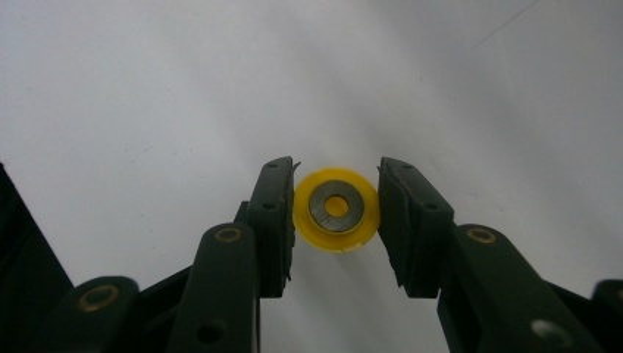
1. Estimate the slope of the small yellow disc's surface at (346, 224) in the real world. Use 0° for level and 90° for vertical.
6°
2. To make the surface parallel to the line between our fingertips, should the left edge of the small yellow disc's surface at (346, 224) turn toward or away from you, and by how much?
turn it 5° away from me
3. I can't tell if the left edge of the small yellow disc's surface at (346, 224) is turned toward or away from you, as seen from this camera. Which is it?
toward me
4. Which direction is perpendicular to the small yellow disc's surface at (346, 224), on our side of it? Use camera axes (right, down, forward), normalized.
x=0.09, y=-0.11, z=-0.99
